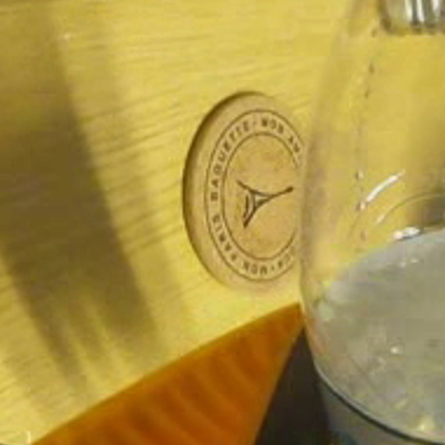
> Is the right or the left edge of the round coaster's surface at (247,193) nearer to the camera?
Left.
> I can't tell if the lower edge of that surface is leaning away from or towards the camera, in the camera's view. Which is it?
Towards.
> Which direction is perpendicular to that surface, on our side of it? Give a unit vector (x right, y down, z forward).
x=0.71, y=-0.08, z=-0.70
